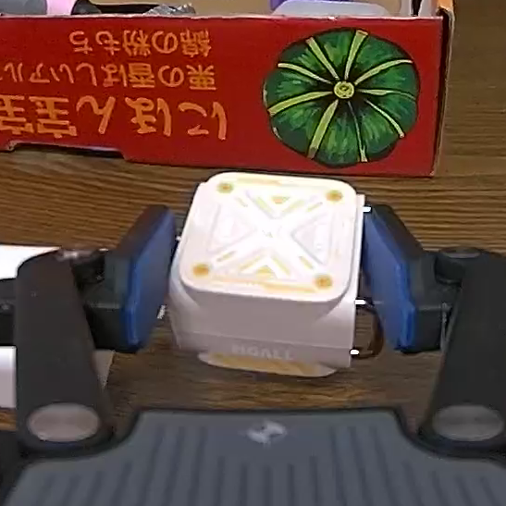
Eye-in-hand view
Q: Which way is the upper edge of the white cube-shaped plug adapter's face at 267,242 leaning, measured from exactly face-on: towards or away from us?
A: away from us
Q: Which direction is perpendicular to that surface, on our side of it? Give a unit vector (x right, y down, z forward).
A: x=-0.05, y=-0.60, z=-0.80
